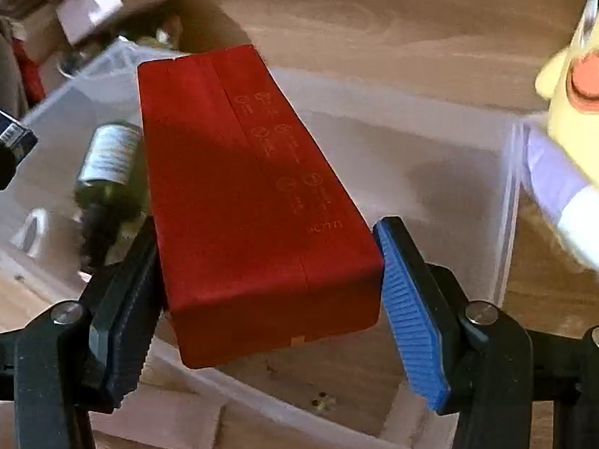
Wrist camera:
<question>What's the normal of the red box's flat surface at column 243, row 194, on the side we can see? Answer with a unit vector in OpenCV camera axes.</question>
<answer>x=0.05, y=-0.65, z=-0.76</answer>
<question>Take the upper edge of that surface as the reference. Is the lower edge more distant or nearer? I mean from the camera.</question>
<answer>nearer</answer>
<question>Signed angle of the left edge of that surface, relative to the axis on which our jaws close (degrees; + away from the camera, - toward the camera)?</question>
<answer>0</answer>
